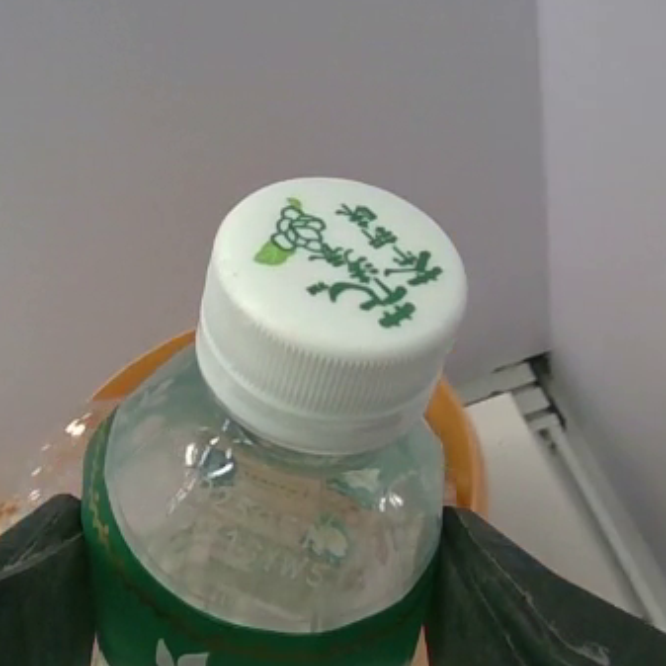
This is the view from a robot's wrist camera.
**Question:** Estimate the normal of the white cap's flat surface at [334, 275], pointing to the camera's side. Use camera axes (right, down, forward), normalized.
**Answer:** x=0.14, y=-0.65, z=-0.75

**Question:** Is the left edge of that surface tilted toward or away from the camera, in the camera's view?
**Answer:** Toward

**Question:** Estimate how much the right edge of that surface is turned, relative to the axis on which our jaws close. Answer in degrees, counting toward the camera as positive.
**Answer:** -4

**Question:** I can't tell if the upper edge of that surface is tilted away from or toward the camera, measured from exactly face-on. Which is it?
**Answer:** Away

